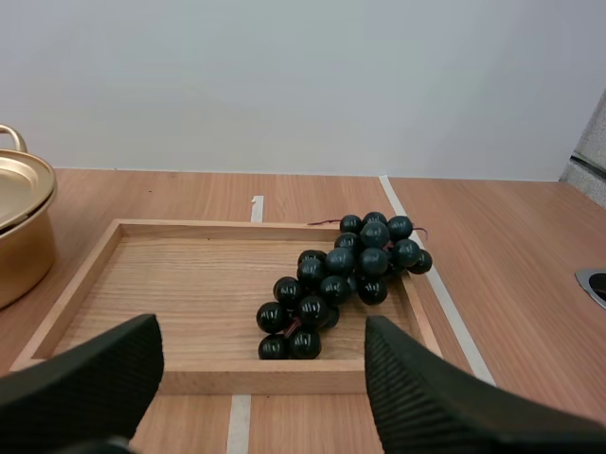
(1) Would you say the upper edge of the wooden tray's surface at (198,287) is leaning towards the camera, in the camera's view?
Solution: no
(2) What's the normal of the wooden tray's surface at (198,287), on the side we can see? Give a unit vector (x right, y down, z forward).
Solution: x=0.06, y=-0.82, z=-0.57
